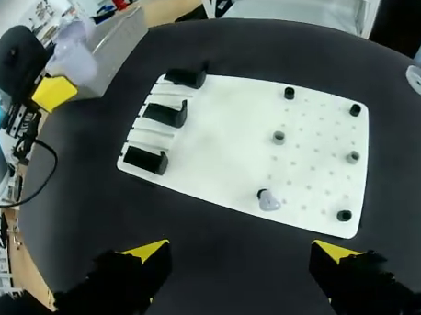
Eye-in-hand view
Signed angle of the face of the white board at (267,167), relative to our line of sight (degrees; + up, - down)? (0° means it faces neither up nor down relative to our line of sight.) 17
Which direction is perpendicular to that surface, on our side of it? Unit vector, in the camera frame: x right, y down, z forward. (-0.30, -0.34, -0.89)
